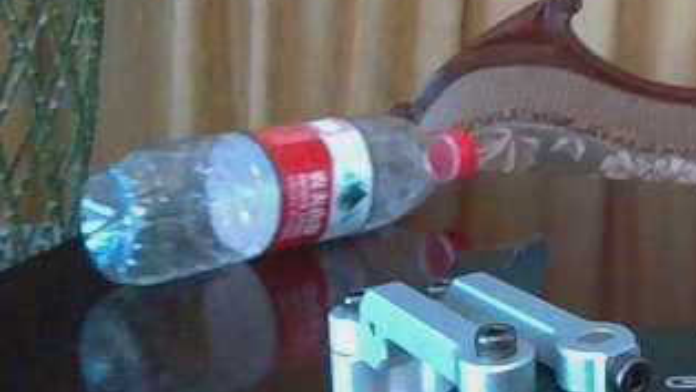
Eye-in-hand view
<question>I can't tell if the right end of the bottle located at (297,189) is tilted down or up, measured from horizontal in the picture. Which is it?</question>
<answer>up</answer>
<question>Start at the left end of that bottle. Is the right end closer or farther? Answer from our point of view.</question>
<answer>farther</answer>
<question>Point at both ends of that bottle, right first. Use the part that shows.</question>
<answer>(475,145) and (83,241)</answer>
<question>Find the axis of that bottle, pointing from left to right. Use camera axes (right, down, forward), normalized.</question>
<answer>x=0.80, y=-0.21, z=0.56</answer>
